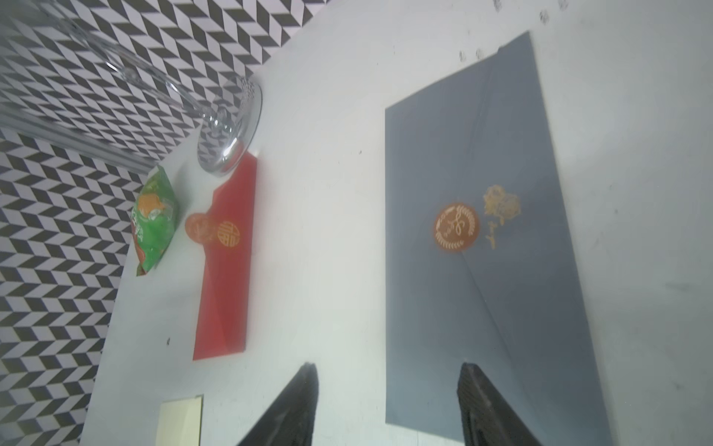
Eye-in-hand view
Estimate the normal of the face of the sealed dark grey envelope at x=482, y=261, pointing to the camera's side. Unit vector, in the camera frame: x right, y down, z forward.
x=-0.61, y=-0.28, z=-0.74
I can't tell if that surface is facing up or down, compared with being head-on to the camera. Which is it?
up
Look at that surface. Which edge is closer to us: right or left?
the right edge
